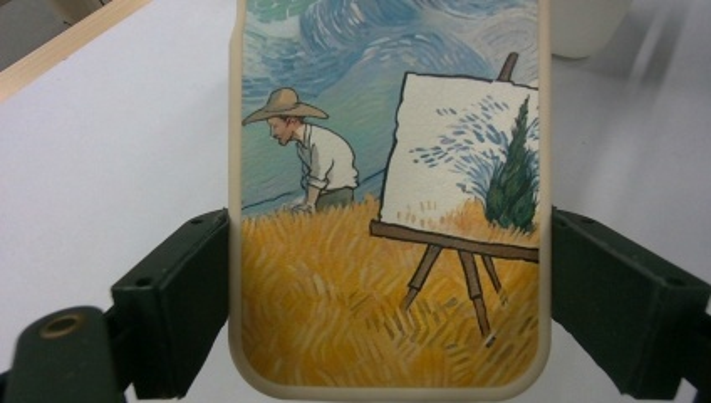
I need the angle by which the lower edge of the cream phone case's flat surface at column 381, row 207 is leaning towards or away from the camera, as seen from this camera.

0°

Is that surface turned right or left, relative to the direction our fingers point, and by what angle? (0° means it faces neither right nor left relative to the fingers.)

0°

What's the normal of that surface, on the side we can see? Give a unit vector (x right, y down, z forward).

(0.00, -0.01, -1.00)

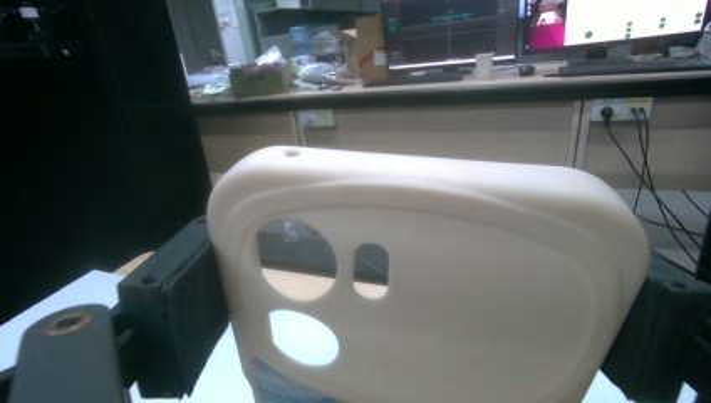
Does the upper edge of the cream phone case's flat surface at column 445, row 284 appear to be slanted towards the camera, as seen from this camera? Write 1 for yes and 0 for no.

1

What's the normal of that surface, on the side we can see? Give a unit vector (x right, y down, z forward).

(-0.21, 0.36, -0.91)

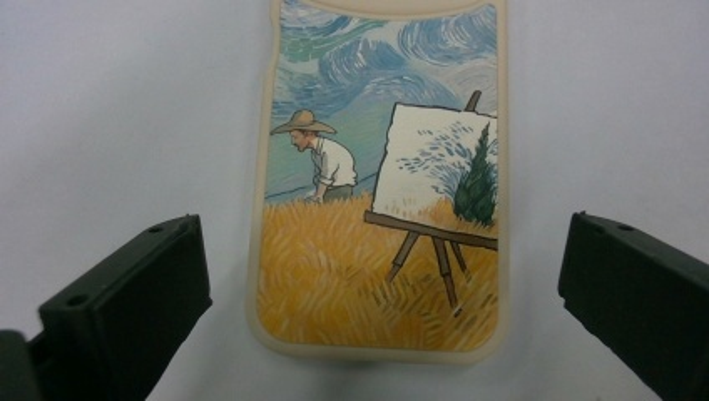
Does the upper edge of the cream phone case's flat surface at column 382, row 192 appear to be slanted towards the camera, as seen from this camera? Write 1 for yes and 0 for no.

0

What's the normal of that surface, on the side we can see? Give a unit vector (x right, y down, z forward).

(-0.04, -0.15, -0.99)

